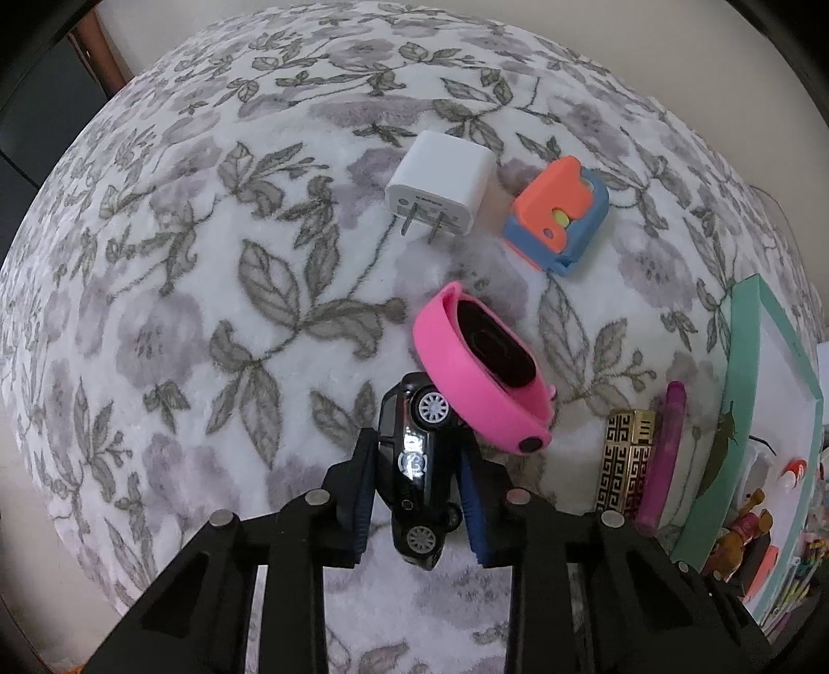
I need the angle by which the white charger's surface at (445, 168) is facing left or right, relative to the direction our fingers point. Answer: Right by 1°
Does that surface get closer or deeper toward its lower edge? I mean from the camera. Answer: Closer
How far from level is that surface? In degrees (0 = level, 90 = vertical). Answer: 0°
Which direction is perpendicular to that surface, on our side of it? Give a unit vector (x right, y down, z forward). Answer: [0.04, -0.24, -0.97]
